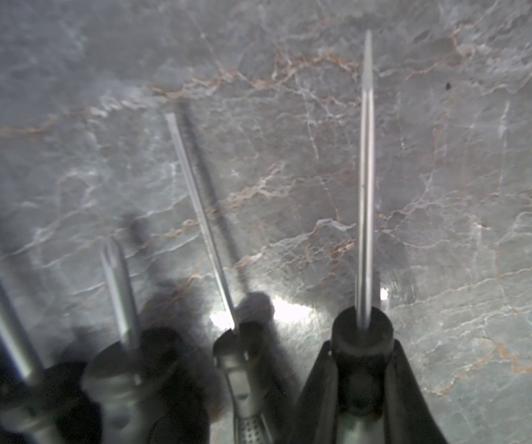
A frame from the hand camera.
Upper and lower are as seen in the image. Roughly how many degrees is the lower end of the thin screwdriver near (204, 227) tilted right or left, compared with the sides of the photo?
17 degrees right

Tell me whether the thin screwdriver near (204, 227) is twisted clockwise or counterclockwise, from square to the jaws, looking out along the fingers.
Counterclockwise

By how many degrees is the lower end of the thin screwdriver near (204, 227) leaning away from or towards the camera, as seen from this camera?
13 degrees away

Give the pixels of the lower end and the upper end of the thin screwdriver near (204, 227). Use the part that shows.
(236, 331) and (169, 113)

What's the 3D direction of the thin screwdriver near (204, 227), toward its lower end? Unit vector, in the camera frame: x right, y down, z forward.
(0.23, 0.94, 0.24)

